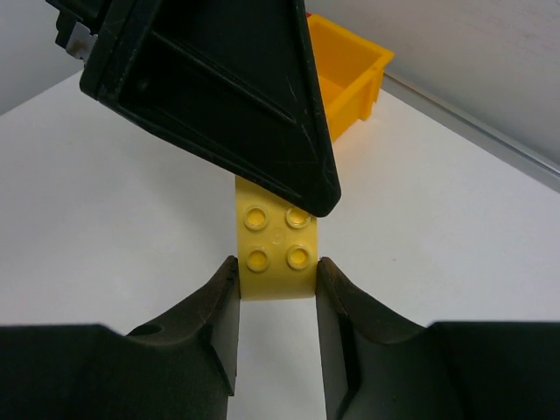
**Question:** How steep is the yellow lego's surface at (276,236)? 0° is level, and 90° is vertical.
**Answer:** 39°

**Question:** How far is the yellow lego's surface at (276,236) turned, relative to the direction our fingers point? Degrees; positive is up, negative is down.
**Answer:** 39

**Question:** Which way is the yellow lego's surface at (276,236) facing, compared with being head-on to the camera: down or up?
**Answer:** Down

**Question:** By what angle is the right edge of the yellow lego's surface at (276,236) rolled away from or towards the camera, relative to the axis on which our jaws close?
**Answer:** Away from the camera by 2°

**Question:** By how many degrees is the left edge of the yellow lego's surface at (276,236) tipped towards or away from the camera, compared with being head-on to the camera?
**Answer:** Towards the camera by 1°

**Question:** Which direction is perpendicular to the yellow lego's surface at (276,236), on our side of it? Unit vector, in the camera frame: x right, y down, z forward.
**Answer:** (0.03, 0.15, -0.99)

